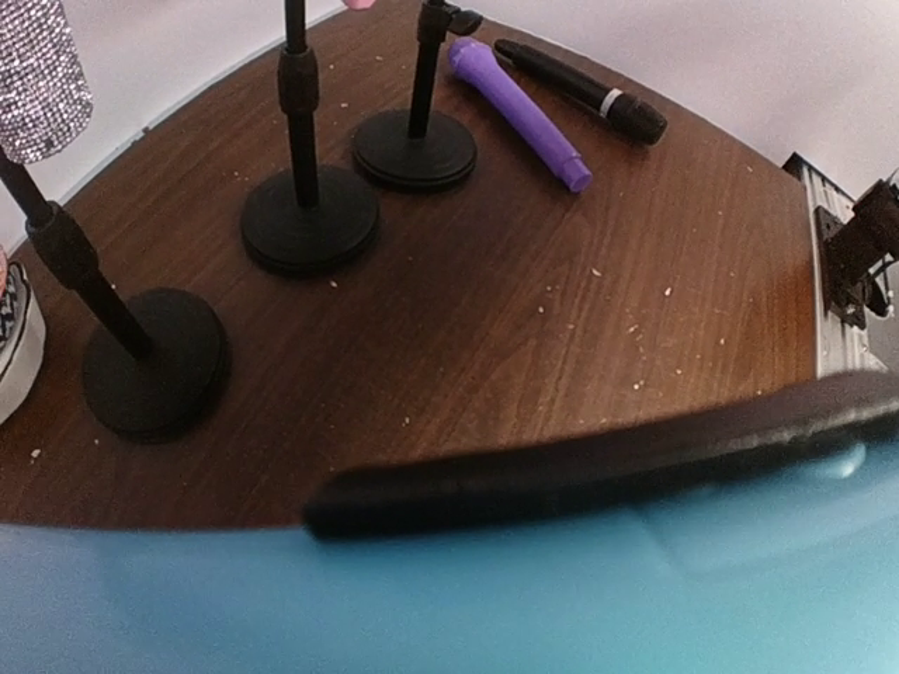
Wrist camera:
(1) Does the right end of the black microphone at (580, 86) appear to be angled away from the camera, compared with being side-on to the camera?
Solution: No
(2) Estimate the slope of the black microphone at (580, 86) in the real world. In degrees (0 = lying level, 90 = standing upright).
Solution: 3°
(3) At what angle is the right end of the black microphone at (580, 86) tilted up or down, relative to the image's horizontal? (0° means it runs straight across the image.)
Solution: Down by 29°
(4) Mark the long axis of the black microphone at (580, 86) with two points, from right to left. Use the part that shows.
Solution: (662, 135) and (494, 43)
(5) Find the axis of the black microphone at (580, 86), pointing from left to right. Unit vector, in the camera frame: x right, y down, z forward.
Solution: [0.72, 0.63, -0.30]
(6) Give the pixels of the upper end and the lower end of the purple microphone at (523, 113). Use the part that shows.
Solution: (455, 43) and (587, 186)
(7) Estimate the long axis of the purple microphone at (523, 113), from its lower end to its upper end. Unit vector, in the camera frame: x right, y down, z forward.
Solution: [-0.48, -0.82, 0.31]
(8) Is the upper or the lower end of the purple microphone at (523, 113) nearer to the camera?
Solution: Lower
